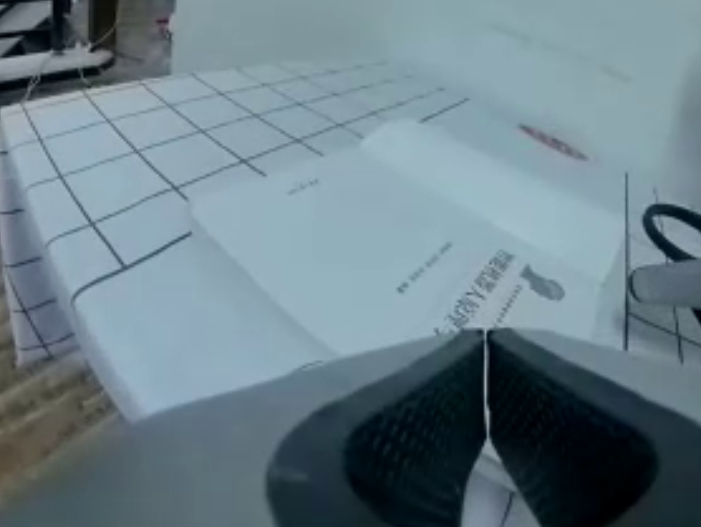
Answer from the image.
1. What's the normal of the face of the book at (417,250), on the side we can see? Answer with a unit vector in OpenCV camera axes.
(0.10, -0.69, -0.71)
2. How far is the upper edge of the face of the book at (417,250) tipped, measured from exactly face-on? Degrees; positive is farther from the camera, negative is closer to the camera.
47
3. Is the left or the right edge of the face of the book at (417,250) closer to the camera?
Left
